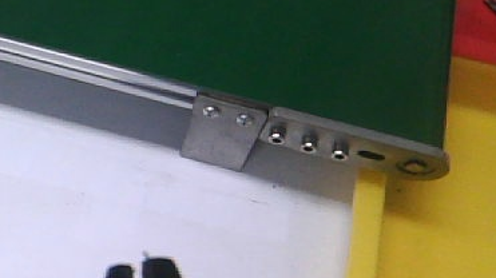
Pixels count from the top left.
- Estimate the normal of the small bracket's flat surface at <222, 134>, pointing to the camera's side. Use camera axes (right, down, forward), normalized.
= [-0.18, 0.87, -0.45]
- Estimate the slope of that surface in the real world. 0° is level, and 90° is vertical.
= 89°
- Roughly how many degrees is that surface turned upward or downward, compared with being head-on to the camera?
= Downward by 63°
